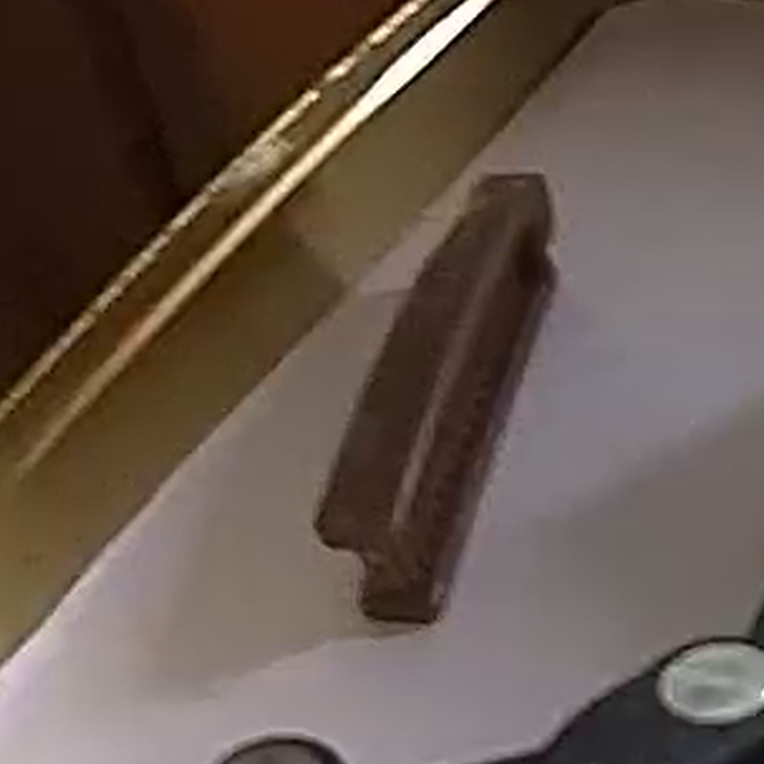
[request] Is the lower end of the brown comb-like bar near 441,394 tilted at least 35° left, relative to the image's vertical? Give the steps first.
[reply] Ends: lower 360,620; upper 534,170
Result: no
